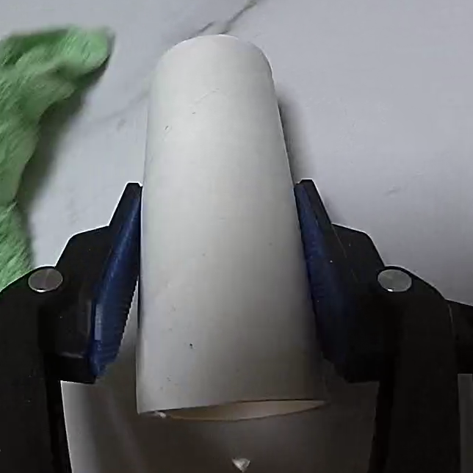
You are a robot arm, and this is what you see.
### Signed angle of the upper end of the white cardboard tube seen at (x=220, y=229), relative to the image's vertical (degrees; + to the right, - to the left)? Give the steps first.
Ends: upper (x=212, y=35); lower (x=229, y=420)
Result: -3

